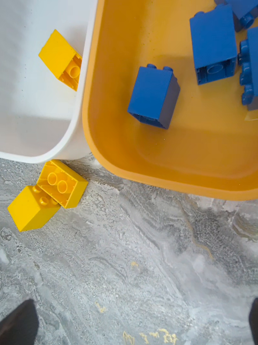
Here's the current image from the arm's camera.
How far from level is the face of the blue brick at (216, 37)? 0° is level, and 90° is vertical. 2 degrees
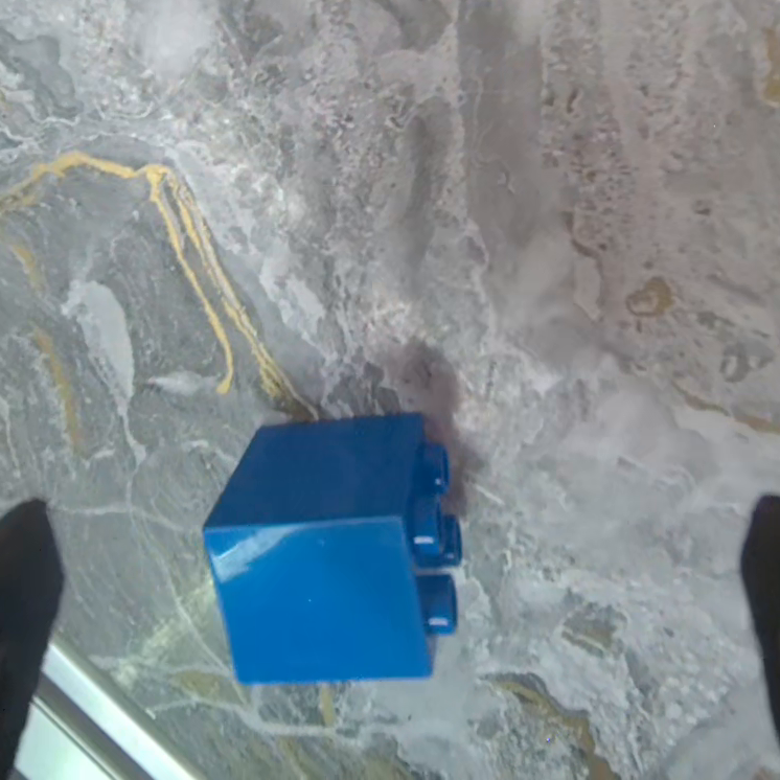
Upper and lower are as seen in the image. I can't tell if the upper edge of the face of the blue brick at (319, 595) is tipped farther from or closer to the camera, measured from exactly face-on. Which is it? closer
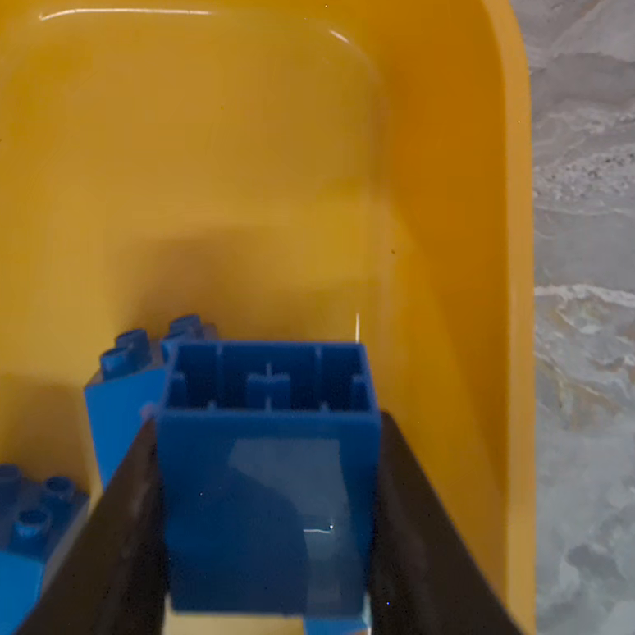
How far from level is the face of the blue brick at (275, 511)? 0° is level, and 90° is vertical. 17 degrees
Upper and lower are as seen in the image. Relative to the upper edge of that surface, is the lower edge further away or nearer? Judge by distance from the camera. further away
